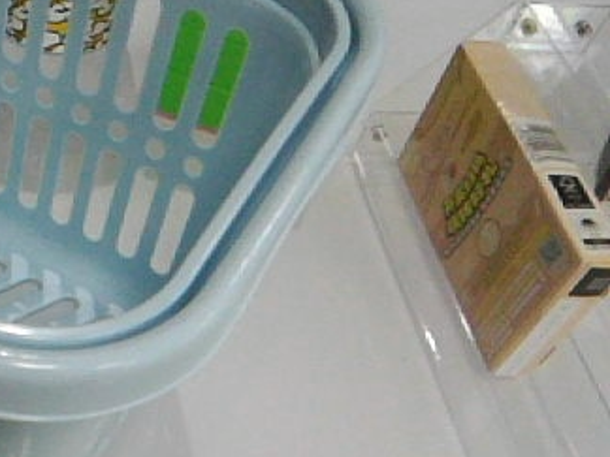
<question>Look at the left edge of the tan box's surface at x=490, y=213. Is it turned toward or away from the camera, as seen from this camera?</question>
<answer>away from the camera</answer>
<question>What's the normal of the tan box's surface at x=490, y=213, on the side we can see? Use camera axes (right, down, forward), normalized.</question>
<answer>[-0.91, -0.04, -0.41]</answer>
